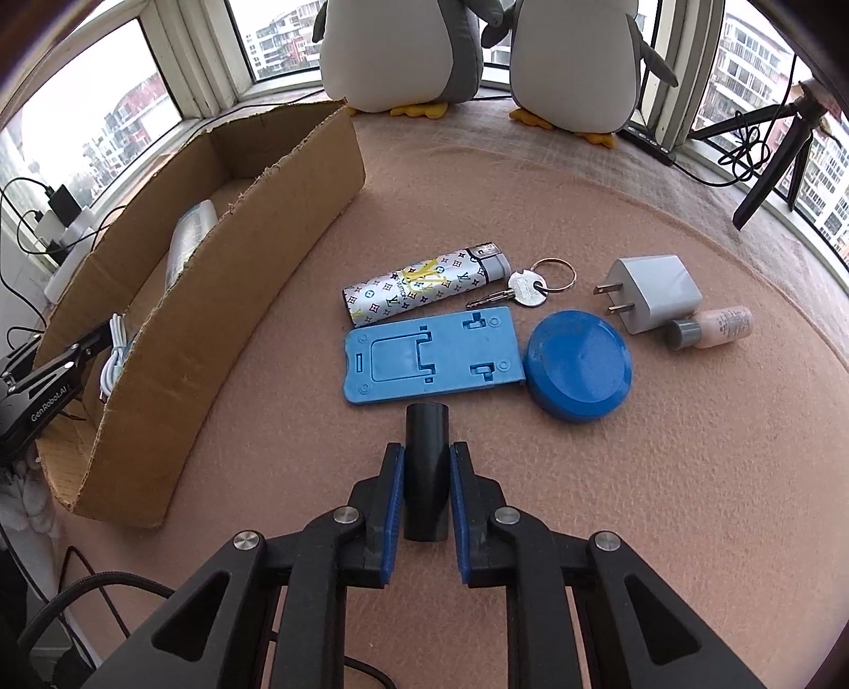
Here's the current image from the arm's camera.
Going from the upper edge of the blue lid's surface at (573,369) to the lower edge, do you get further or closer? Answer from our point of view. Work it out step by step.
Normal (right, down, forward): (-0.09, -0.46, -0.88)
Result: closer
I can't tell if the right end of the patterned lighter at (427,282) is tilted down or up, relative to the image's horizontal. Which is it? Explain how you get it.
Ends: right (506,257); left (348,310)
Result: up
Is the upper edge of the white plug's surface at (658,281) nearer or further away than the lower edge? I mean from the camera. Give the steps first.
Normal (right, down, forward): (-0.05, -0.45, -0.89)
Result: further away
